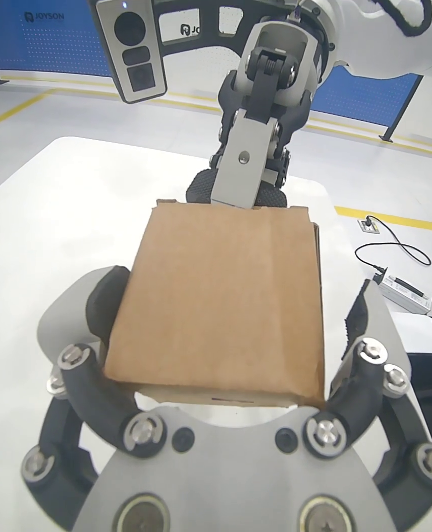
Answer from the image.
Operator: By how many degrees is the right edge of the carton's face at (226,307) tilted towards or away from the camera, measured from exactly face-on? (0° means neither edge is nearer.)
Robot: Towards by 2°.
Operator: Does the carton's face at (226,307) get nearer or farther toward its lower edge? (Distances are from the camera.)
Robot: Nearer.
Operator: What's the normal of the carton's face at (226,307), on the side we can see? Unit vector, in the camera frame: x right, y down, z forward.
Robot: (-0.06, -0.53, -0.85)
